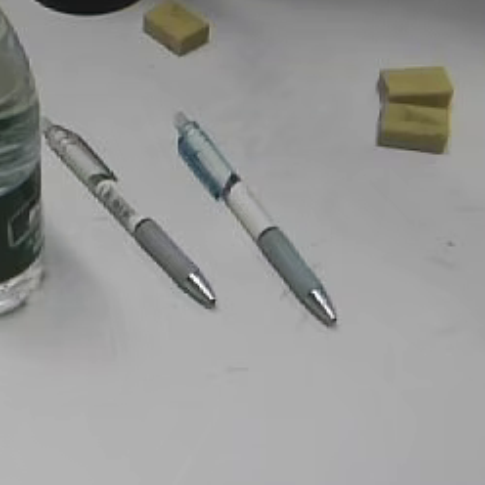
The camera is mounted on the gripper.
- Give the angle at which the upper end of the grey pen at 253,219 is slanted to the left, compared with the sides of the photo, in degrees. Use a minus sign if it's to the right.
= 38
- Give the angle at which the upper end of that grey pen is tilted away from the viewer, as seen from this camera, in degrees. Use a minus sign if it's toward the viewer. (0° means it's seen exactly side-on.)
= 33
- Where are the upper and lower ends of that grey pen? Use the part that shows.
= 173,117 and 335,323
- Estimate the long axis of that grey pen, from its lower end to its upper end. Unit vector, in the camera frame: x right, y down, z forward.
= (-0.51, -0.68, 0.52)
